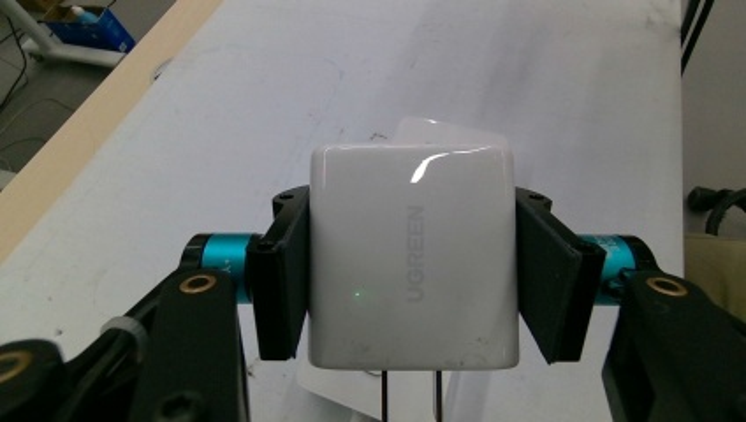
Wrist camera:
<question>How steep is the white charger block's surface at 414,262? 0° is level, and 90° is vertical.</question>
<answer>24 degrees</answer>
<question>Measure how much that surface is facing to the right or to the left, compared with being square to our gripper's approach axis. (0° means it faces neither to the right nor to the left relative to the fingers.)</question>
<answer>to the left by 2 degrees</answer>
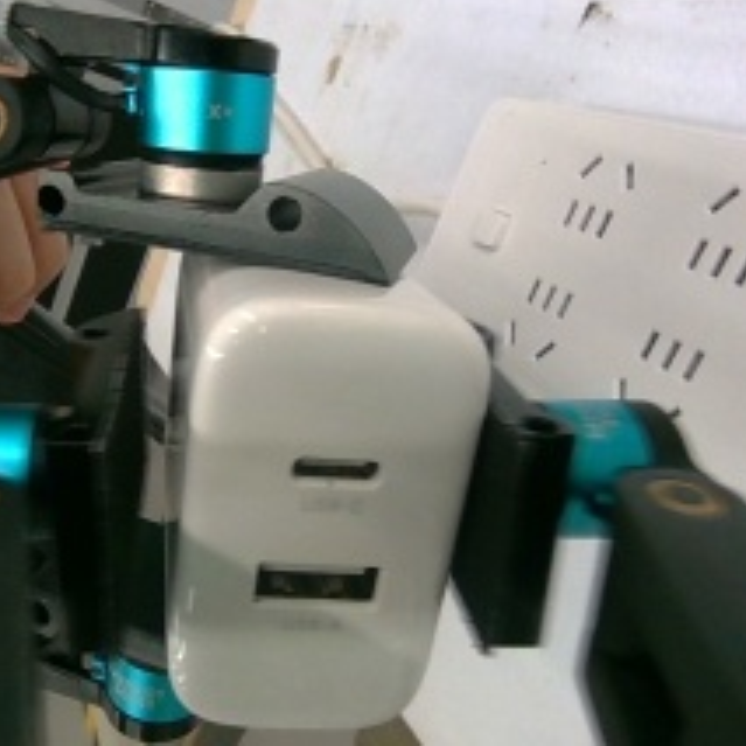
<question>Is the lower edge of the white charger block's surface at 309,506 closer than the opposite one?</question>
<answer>nope</answer>
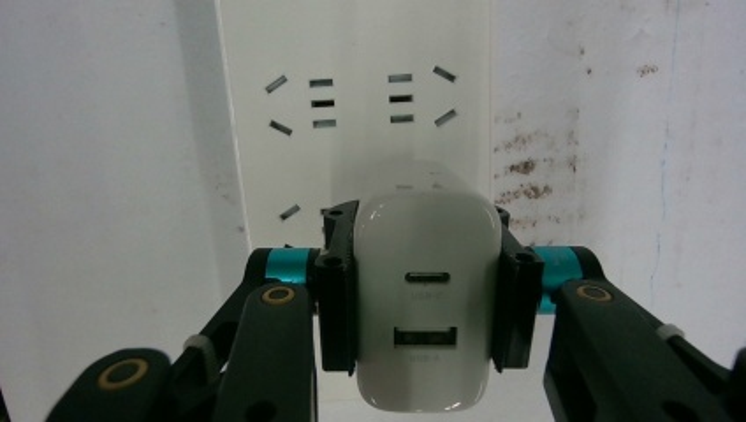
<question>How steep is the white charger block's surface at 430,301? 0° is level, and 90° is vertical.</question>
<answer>1 degree</answer>
